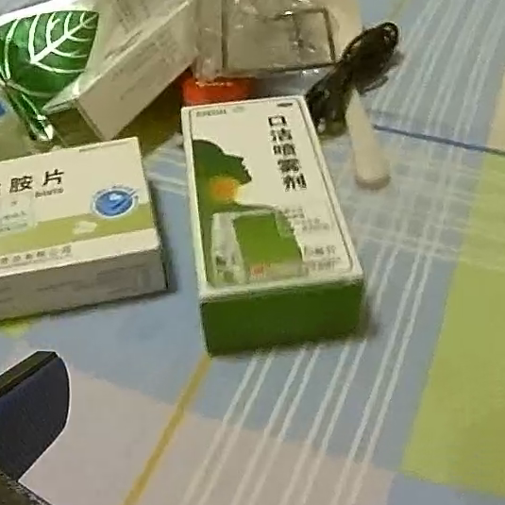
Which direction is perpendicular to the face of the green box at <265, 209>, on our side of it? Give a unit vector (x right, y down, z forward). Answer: x=-0.05, y=-0.70, z=-0.72
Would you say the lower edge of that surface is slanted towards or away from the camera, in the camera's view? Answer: Towards the camera
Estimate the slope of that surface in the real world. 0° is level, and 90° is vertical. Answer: 2°
